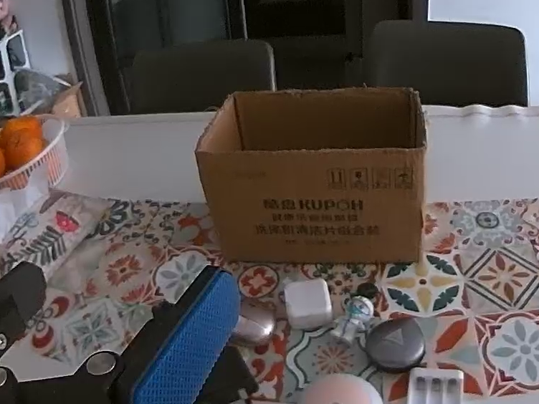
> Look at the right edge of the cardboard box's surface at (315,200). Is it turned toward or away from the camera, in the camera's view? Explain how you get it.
Normal (right, down, forward): (-0.21, 0.62, -0.76)
Result: Toward the camera.
